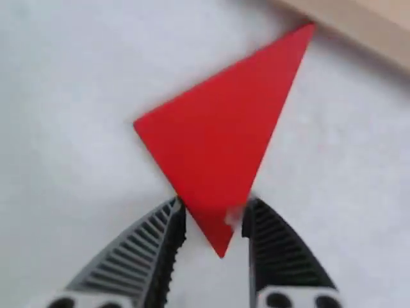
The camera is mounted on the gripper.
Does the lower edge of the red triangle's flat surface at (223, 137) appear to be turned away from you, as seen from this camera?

Yes

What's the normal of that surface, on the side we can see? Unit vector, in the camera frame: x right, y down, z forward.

x=-0.02, y=0.34, z=-0.94

